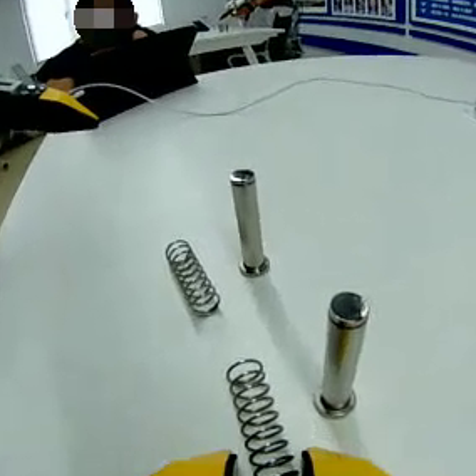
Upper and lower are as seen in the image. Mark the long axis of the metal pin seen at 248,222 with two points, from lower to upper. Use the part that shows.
255,276 and 241,169
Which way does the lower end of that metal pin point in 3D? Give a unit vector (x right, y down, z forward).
(0.13, 0.78, 0.61)
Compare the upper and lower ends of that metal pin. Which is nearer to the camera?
The upper end.
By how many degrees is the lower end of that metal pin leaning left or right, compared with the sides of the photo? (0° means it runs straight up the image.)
8° right.
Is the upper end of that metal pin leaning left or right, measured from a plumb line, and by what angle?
0°.
